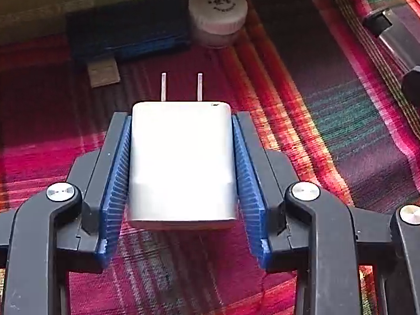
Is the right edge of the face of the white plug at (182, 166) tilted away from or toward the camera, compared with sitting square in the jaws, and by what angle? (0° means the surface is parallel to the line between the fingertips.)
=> 2° away from the camera
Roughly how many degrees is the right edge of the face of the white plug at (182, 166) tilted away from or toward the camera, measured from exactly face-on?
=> 4° away from the camera
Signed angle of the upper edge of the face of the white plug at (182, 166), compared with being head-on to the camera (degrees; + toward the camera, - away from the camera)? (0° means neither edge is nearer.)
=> -18
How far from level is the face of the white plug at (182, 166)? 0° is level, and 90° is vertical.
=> 2°
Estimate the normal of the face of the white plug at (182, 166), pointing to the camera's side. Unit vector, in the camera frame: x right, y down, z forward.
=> x=0.12, y=-0.34, z=-0.93
